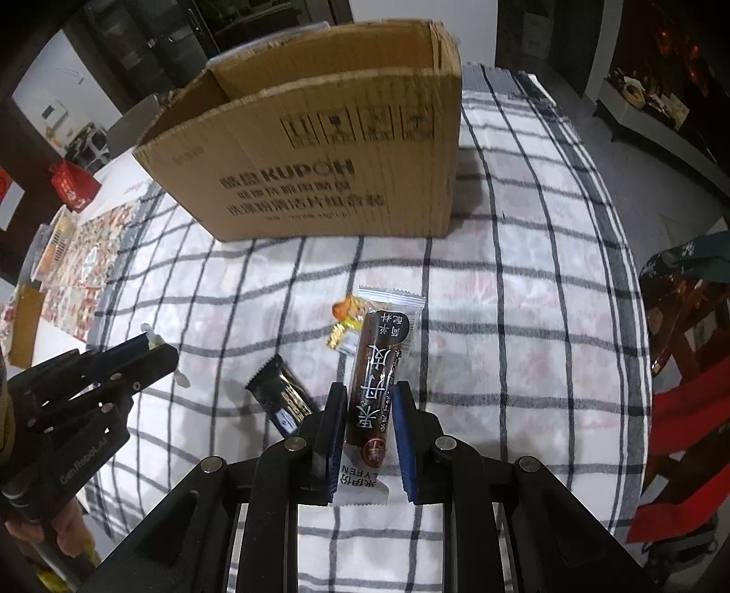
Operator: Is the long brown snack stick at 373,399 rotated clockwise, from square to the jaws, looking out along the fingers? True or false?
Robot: True.
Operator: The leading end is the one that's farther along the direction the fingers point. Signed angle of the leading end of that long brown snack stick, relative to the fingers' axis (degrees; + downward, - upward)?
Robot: -60
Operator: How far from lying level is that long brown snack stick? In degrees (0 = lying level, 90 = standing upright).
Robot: 2°.
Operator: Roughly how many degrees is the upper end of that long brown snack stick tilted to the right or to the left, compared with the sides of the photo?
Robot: 10° right.
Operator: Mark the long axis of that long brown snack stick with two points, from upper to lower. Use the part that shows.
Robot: 391,288 and 353,508
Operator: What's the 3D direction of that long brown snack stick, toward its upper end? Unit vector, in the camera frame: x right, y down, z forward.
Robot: x=0.17, y=-0.93, z=0.32
